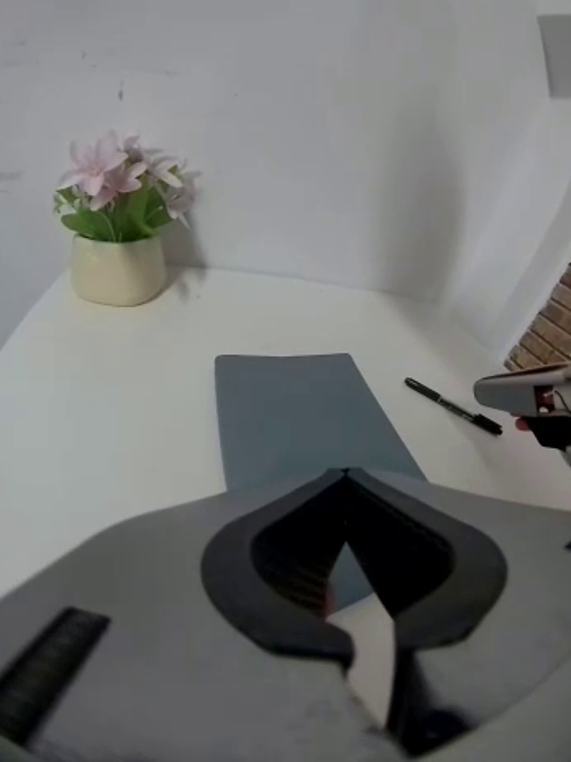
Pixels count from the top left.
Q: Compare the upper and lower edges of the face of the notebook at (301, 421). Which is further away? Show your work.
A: Normal (right, down, forward): x=0.19, y=-0.67, z=-0.72
Result: upper
